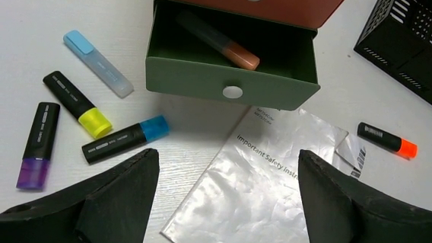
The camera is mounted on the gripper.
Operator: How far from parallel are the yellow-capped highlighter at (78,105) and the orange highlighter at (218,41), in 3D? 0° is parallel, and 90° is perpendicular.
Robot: 8°.
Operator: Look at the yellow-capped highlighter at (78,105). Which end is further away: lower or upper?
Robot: Upper.
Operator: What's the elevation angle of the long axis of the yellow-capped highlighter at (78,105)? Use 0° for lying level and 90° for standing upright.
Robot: 2°.
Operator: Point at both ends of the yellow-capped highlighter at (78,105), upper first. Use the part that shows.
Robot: (48,74) and (106,134)
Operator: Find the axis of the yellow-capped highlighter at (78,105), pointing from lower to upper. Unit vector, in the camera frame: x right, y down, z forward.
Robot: (-0.71, -0.68, 0.17)
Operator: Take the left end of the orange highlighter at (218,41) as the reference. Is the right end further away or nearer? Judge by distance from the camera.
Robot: Nearer.
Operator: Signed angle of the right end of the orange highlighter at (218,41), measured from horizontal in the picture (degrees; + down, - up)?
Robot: 34
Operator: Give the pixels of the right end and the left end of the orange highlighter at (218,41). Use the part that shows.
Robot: (256,67) and (178,14)
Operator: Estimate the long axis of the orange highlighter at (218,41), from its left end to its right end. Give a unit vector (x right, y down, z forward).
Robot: (0.81, 0.57, -0.13)
